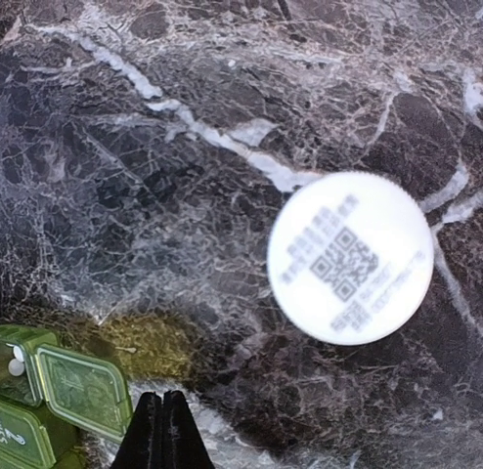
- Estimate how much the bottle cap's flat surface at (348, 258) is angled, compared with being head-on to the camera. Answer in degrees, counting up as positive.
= -7
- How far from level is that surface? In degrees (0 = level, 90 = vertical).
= 4 deg.
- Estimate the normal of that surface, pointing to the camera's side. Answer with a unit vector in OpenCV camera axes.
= [-0.26, 0.05, -0.97]
